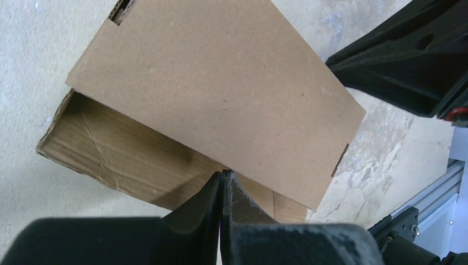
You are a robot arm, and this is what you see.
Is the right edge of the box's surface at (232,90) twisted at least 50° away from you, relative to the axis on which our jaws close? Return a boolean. false
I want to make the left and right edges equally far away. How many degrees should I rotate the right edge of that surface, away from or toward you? turn it toward me by 29°
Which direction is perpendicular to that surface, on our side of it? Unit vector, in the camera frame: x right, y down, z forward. [0.49, 0.21, -0.85]
